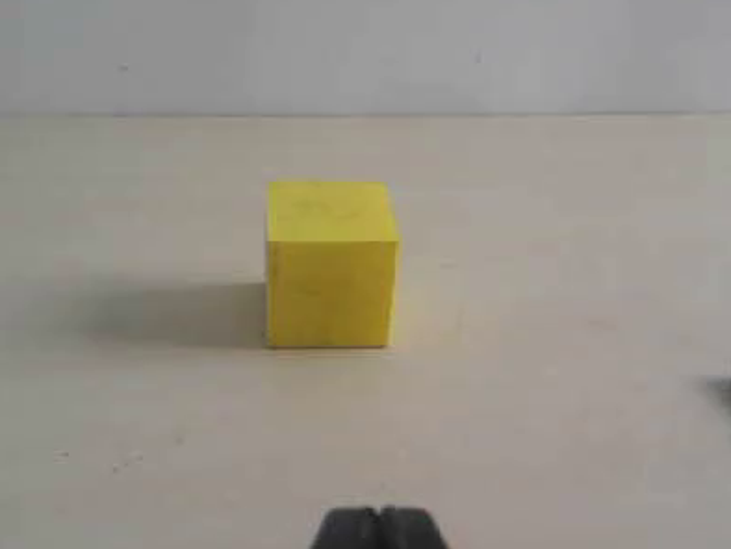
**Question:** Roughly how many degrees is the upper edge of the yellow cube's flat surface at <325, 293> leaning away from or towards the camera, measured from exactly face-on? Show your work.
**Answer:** Normal (right, down, forward): (0.08, 0.64, -0.76)
Result: towards by 41 deg

